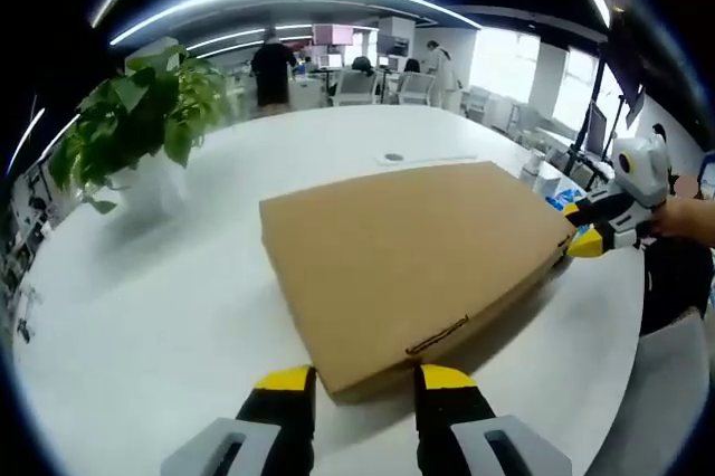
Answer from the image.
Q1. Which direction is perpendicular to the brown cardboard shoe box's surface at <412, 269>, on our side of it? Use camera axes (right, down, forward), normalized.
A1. x=0.03, y=-0.72, z=-0.70

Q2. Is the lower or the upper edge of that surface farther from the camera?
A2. Upper.

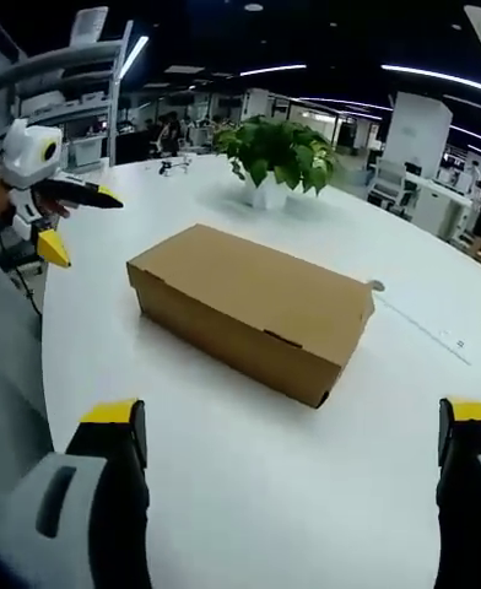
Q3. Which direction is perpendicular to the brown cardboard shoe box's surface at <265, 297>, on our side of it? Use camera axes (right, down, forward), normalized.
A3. x=0.03, y=-0.79, z=-0.62

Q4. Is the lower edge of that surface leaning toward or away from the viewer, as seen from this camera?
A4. Toward.

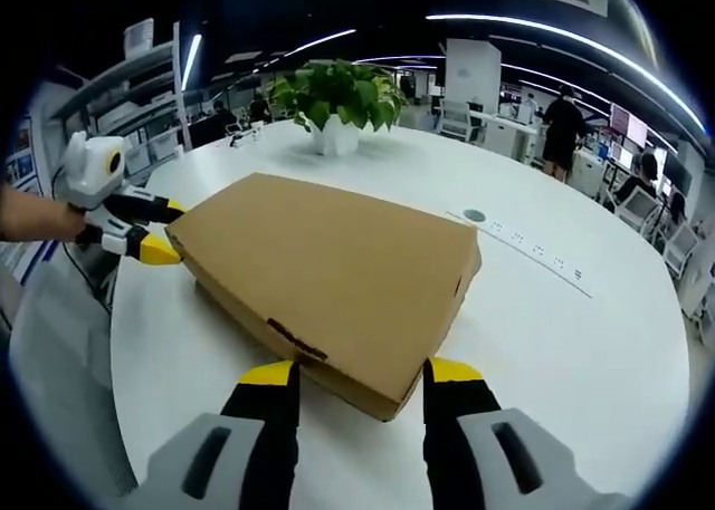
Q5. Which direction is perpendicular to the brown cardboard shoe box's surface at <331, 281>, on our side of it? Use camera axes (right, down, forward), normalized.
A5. x=-0.04, y=-0.76, z=-0.65

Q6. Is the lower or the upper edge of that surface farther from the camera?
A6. Upper.

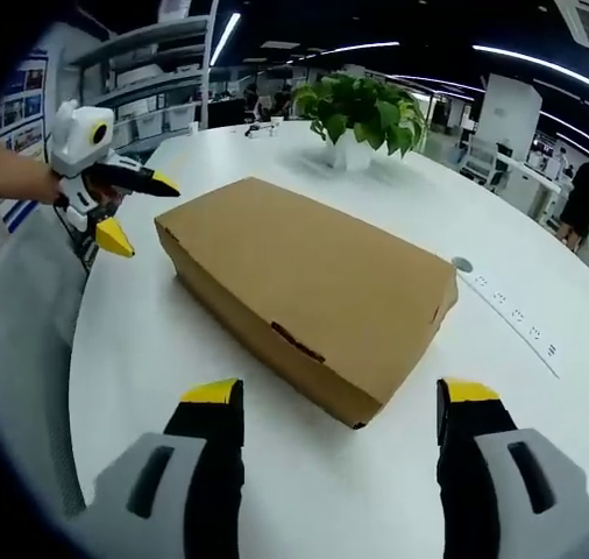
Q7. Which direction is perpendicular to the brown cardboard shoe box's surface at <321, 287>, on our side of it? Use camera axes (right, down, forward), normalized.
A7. x=-0.01, y=-0.73, z=-0.69

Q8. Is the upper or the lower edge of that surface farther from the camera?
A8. Upper.

